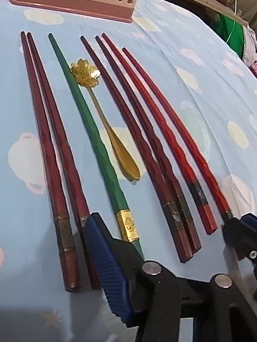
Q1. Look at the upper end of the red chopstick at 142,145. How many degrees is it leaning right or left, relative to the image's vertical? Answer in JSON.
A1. {"direction": "left", "degrees": 25}

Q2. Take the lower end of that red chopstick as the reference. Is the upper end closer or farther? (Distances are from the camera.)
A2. farther

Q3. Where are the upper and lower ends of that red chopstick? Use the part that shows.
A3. 81,36 and 187,261

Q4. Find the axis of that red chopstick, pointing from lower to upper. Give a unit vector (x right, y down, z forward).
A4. x=-0.35, y=-0.83, z=0.43

